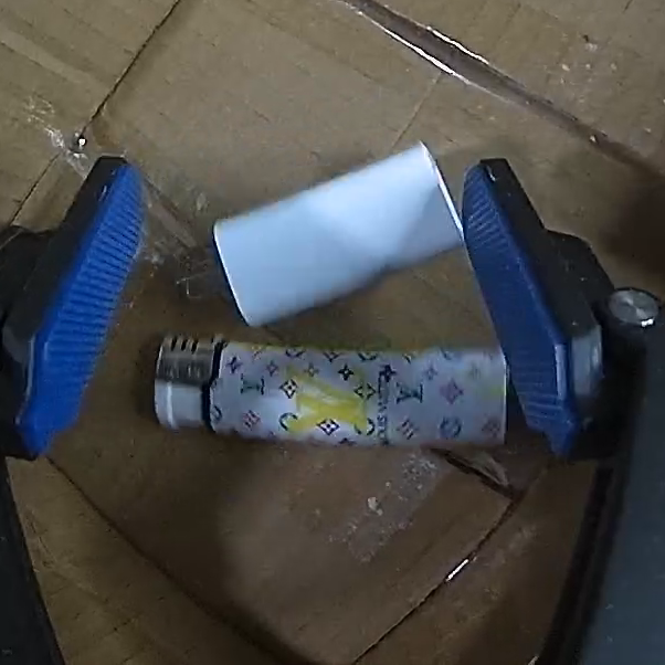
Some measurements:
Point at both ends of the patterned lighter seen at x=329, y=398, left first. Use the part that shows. x=154, y=376 and x=506, y=402
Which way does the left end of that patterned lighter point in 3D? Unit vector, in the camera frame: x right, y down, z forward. (-0.98, -0.06, 0.19)
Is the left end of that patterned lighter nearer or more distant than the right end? more distant
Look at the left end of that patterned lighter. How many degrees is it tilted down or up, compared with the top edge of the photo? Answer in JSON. {"direction": "up", "degrees": 4}
